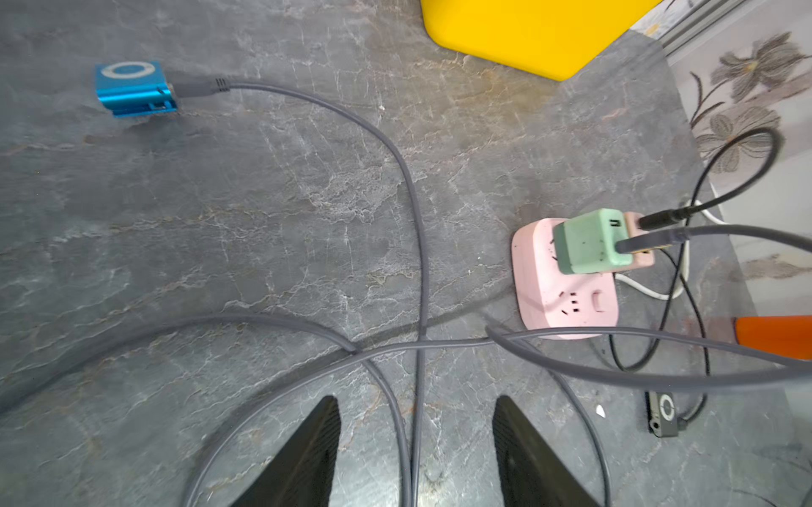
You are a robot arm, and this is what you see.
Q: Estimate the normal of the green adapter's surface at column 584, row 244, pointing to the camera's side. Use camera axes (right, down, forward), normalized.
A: x=-0.92, y=-0.12, z=-0.38
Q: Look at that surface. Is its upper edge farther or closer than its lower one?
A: farther
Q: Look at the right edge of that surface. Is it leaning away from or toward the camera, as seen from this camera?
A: toward the camera
